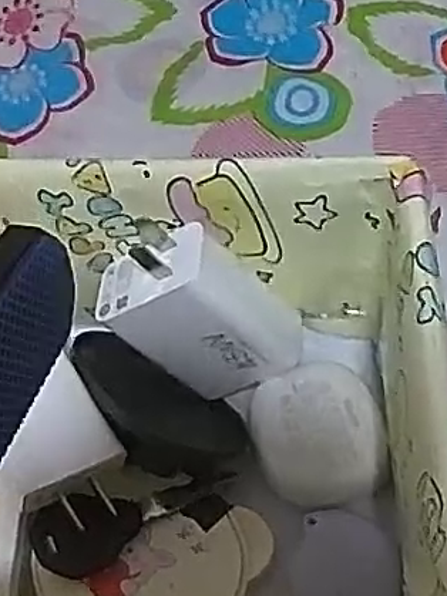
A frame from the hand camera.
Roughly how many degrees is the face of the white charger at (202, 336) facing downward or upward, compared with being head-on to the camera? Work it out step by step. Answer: Normal (right, down, forward): x=-0.06, y=0.73, z=-0.68
Result: Downward by 50 degrees
